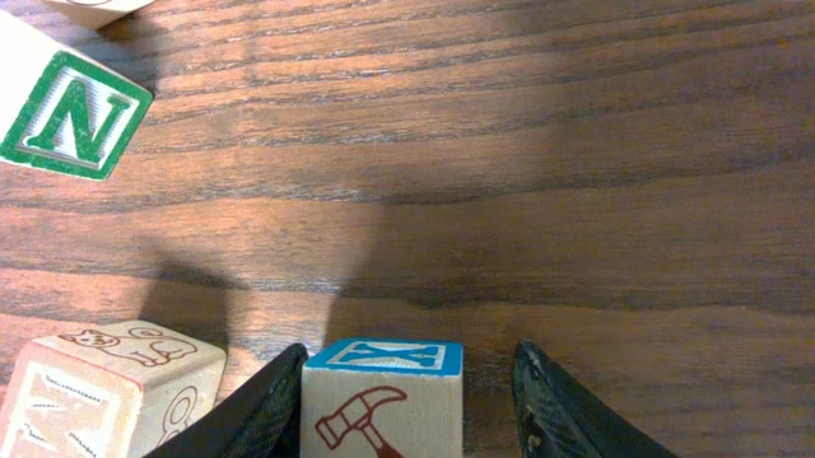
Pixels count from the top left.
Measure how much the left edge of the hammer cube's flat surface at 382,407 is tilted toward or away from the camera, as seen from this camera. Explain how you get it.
Normal (right, down, forward): (-0.06, 0.00, -1.00)
Result: Away by 7°
